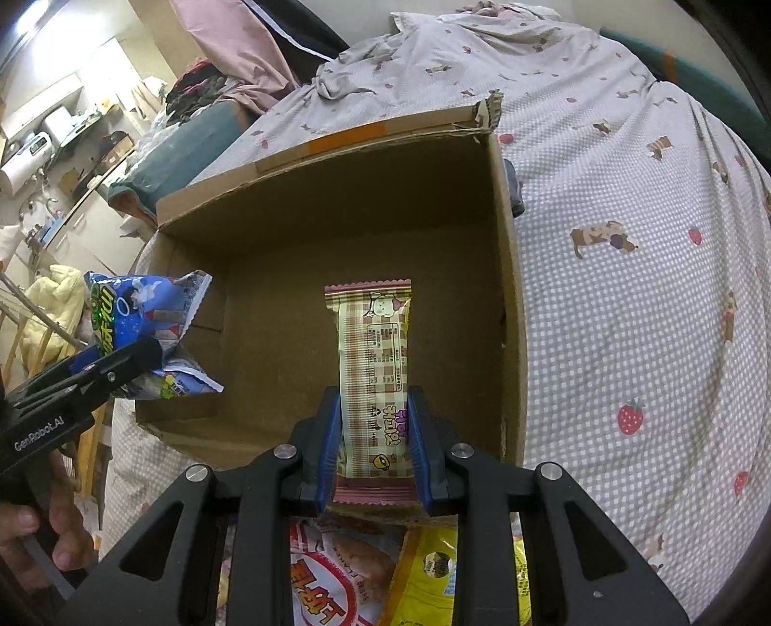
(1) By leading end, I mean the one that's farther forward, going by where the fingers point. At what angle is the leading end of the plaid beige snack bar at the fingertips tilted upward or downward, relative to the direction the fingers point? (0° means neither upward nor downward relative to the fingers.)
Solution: upward by 57 deg
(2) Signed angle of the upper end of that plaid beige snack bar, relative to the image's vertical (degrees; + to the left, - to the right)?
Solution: 2
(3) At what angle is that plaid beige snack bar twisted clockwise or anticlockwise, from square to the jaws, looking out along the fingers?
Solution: anticlockwise by 2 deg
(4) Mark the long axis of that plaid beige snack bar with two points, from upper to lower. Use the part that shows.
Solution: (x=371, y=281) and (x=376, y=479)
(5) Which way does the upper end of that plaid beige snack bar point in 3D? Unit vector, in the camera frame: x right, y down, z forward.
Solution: (-0.04, -0.94, 0.33)
